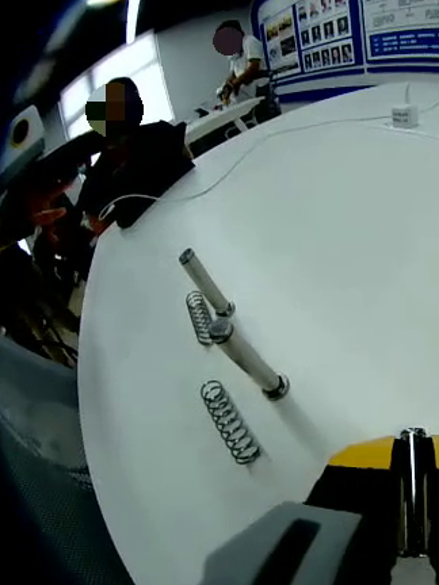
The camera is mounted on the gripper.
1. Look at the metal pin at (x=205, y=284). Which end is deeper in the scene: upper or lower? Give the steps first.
Ends: lower (x=230, y=315); upper (x=183, y=252)
Axis, upper to lower (right, down, forward): (0.52, 0.64, 0.57)
Result: the lower end
